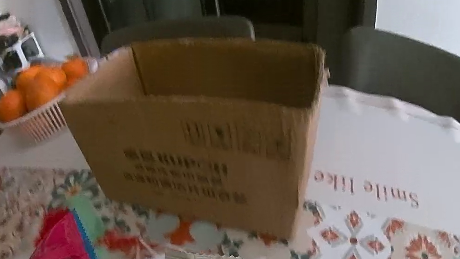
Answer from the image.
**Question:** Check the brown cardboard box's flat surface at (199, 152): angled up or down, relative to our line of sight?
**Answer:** Down.

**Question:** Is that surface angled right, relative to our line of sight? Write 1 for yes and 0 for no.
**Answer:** 0

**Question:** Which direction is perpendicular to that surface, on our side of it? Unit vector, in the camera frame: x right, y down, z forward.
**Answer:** [-0.31, 0.57, -0.76]

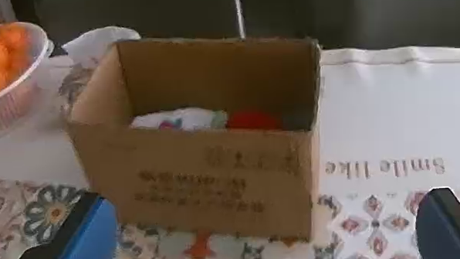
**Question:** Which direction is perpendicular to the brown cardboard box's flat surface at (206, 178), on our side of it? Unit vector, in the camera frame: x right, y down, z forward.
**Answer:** [-0.19, 0.67, -0.72]

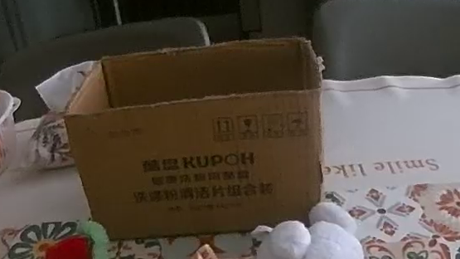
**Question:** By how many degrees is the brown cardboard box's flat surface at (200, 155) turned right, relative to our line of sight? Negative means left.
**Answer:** -6

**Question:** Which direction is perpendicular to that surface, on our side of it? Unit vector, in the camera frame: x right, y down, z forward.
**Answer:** [-0.05, 0.48, -0.88]

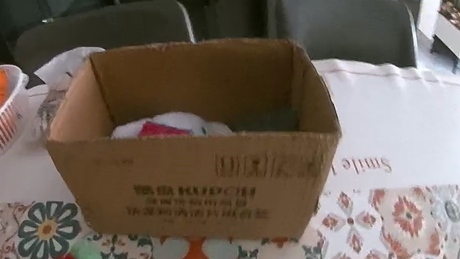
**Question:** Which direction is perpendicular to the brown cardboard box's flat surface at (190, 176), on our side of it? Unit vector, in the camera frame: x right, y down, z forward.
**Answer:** [0.02, 0.67, -0.74]

